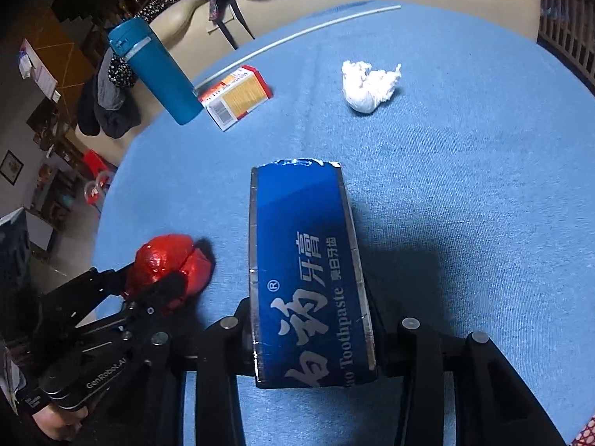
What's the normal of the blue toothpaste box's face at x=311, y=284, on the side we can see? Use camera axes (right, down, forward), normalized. [-0.01, -0.43, -0.90]
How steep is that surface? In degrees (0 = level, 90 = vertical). 21 degrees.
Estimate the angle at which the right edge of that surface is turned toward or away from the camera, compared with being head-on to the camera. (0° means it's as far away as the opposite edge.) 2 degrees away.
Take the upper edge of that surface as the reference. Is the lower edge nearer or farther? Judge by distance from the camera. Nearer.
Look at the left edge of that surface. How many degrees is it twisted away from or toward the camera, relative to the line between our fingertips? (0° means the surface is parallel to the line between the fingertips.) 3 degrees toward.
